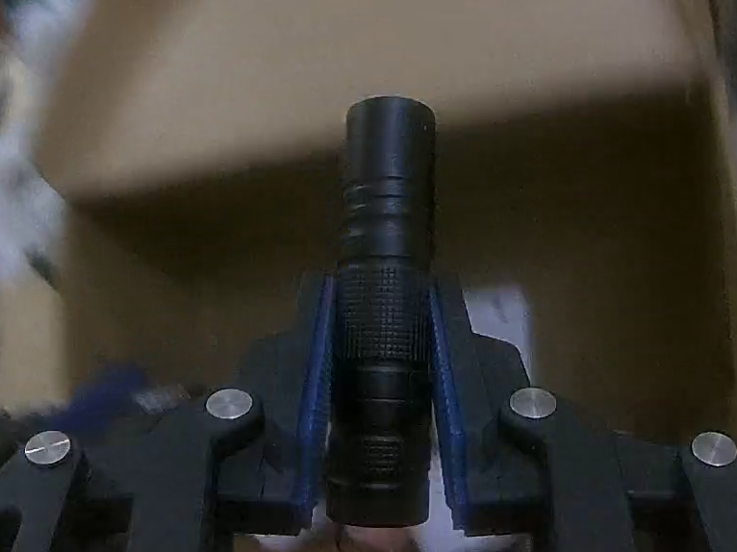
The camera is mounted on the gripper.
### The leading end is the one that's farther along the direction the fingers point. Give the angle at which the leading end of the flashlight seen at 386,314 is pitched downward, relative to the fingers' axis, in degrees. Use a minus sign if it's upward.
-52

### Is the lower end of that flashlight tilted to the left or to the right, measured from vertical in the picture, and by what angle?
To the left by 2 degrees.

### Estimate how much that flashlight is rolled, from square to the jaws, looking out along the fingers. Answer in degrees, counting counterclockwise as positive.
-2

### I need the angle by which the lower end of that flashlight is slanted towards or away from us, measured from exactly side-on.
Towards us by 7 degrees.

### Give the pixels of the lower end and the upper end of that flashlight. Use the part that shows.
378,530 and 393,96

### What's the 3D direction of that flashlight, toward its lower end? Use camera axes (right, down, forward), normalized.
[-0.04, 0.98, -0.17]

